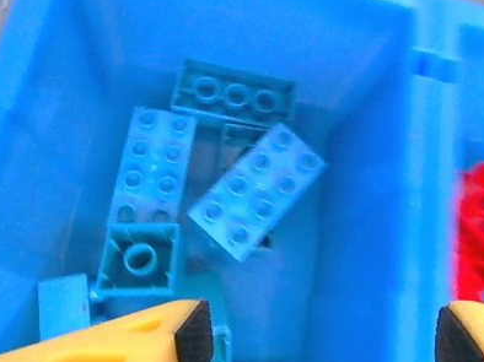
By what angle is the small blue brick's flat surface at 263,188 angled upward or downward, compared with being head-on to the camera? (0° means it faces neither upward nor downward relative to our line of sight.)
12° up
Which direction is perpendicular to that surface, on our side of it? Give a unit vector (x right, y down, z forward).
x=0.15, y=-0.22, z=-0.96
